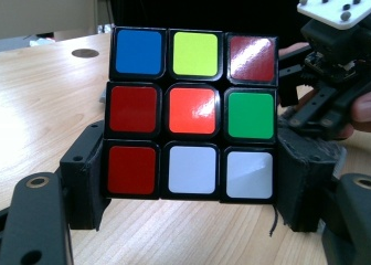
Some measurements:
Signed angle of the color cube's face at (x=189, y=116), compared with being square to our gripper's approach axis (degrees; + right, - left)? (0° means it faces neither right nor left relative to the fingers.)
-1
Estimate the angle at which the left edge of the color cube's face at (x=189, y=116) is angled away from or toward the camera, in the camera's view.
toward the camera by 6 degrees
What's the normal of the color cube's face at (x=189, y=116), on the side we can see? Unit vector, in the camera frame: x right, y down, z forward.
x=0.09, y=-0.05, z=-0.99
